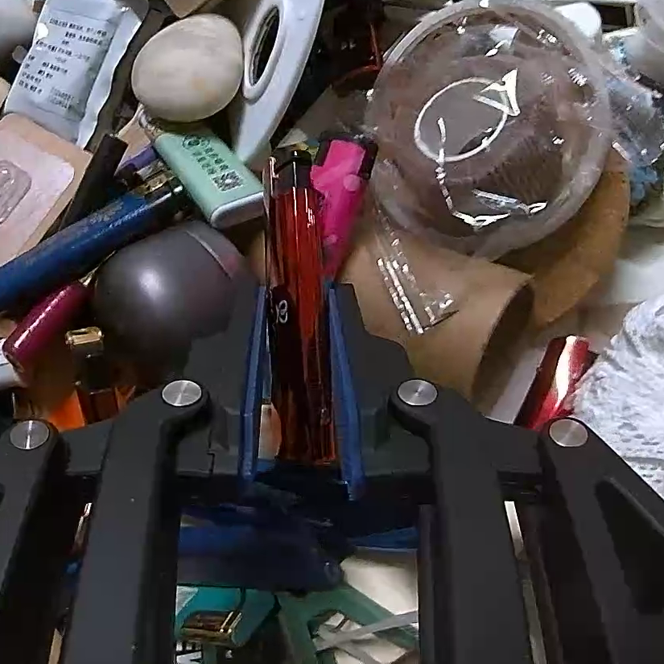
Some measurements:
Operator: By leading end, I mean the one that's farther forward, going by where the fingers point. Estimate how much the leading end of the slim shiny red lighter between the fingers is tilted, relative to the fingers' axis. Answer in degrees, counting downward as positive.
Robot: -46
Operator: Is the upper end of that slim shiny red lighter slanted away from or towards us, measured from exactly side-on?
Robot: Away from us.
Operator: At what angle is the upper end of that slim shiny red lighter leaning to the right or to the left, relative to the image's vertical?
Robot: 4 deg to the left.
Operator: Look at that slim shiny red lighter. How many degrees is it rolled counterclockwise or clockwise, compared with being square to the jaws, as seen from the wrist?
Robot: 5 deg counterclockwise.
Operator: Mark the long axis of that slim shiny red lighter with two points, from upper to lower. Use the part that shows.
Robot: (287, 151) and (306, 466)
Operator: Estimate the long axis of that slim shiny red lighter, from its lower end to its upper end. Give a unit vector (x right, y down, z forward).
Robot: x=-0.08, y=-0.98, z=0.18
